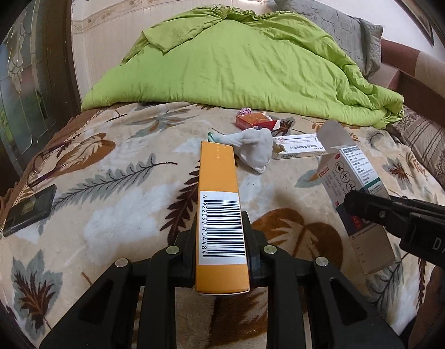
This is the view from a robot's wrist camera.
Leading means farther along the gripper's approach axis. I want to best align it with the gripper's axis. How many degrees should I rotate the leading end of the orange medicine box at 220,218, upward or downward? Turn it 32° down
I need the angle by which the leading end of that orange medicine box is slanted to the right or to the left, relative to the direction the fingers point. 4° left
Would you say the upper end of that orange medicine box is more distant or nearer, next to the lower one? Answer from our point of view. More distant
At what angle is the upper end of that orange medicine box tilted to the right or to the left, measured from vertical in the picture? 4° left
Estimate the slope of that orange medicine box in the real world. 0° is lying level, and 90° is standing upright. 10°
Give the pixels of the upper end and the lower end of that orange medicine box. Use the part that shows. 215,141 and 225,294
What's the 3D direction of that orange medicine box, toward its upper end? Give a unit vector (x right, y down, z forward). (-0.07, -0.74, 0.66)
